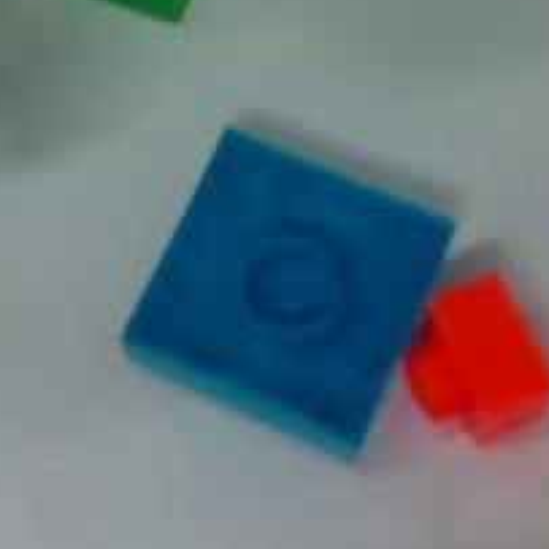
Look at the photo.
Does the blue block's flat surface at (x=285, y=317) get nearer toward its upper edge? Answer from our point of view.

no

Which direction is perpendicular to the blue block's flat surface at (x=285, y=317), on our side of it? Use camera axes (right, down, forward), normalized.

x=0.04, y=-0.33, z=-0.94

